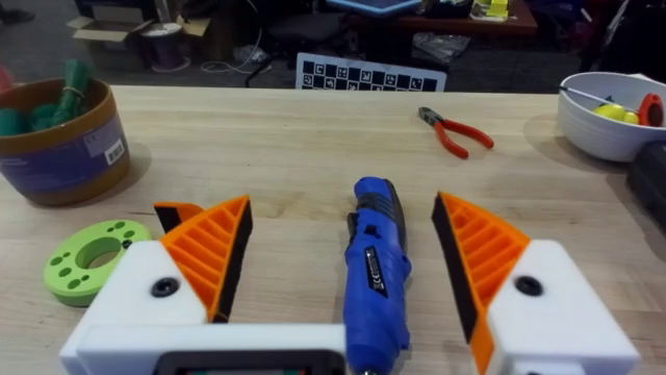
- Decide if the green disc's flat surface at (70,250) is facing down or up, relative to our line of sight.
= Up
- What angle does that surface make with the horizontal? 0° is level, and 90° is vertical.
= 1°
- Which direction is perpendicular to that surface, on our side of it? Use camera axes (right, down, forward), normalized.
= x=-0.02, y=-0.77, z=-0.64
